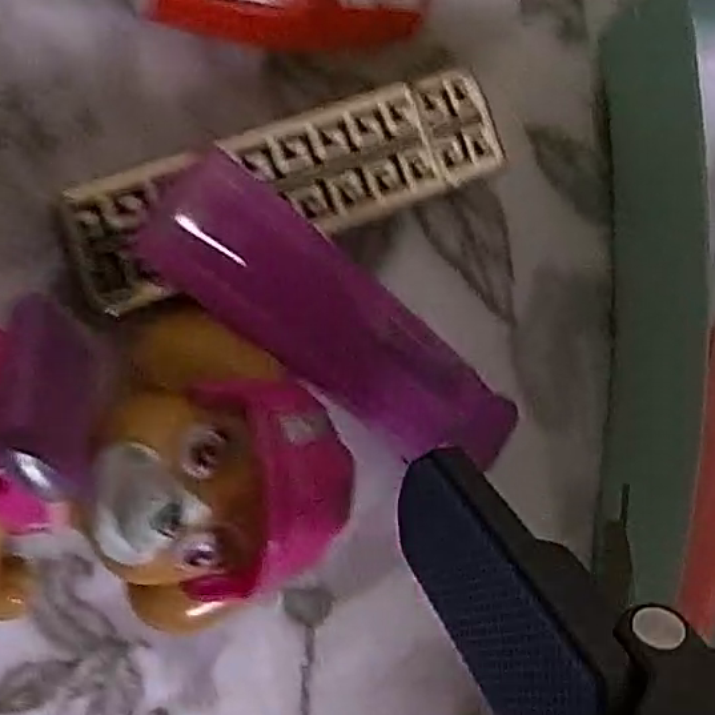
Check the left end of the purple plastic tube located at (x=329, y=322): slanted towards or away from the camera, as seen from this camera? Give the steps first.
Ends: left (x=157, y=188); right (x=497, y=460)
Axis, right to left (right, down, forward): (-0.64, -0.50, -0.58)
Result: towards the camera
